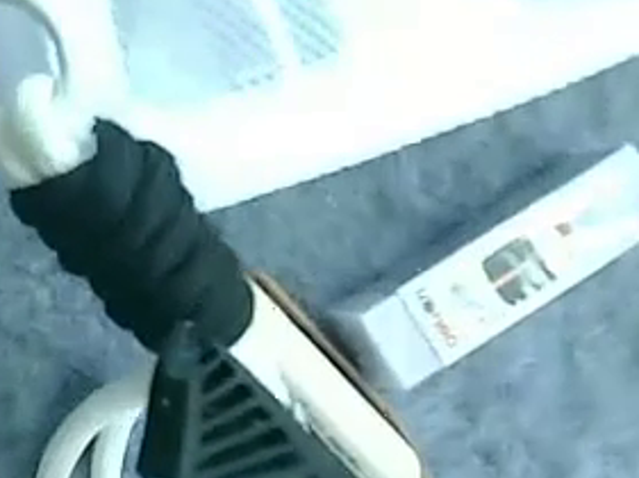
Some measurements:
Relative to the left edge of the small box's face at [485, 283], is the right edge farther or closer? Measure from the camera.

Farther.

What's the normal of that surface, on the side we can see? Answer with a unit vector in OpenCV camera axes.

x=0.40, y=-0.05, z=-0.92

